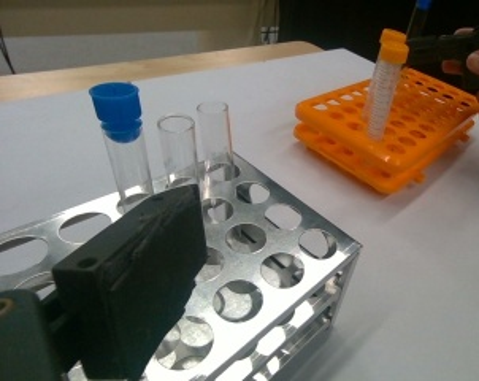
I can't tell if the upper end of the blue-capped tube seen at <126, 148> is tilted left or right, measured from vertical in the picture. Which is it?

Left

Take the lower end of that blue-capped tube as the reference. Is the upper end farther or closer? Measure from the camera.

Closer

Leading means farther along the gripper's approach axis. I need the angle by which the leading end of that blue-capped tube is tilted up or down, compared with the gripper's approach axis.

Down by 66 degrees

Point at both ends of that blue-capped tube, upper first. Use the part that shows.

<111, 83> and <140, 209>

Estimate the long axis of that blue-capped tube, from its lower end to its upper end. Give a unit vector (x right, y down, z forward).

[0.02, -0.73, -0.68]

